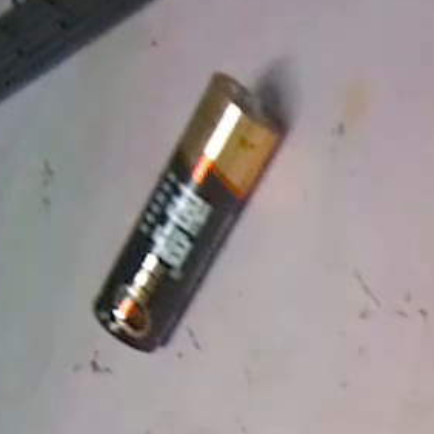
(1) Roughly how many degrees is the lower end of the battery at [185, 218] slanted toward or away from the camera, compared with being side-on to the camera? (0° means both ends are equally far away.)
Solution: away by 18 degrees
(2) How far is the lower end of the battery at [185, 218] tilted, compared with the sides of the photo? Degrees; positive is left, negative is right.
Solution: 29
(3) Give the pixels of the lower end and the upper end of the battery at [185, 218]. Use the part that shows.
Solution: [118, 340] and [254, 93]
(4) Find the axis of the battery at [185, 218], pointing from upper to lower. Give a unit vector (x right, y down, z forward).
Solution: (-0.54, 0.79, 0.29)
